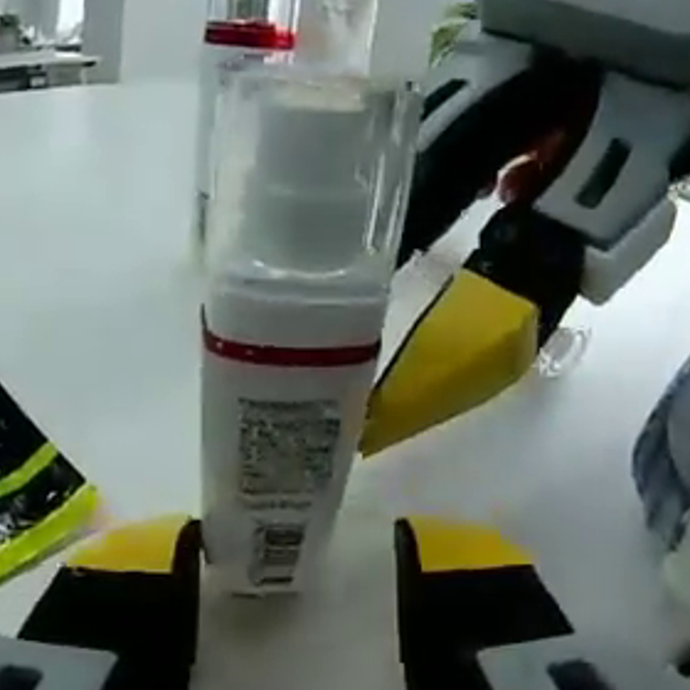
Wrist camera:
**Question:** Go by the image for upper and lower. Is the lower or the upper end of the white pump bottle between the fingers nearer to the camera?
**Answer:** Upper.

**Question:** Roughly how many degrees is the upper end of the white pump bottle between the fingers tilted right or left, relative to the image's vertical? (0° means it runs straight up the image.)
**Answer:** 5° right.

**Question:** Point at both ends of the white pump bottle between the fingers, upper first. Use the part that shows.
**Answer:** (313, 59) and (268, 596)

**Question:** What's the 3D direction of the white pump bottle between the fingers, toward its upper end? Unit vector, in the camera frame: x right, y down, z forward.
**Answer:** (0.12, -0.89, -0.44)

